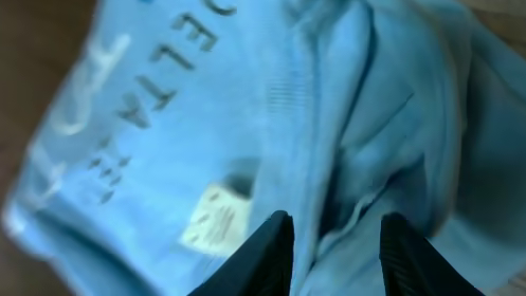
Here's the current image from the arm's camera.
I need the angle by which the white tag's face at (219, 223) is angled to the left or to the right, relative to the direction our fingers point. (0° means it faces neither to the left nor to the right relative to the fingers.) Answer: left by 25°
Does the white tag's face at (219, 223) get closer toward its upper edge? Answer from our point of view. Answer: yes
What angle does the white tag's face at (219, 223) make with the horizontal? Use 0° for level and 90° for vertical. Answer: 4°
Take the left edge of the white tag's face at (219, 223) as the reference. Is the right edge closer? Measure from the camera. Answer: yes
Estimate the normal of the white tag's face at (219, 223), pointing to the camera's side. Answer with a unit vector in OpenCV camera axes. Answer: [-0.58, 0.18, -0.79]
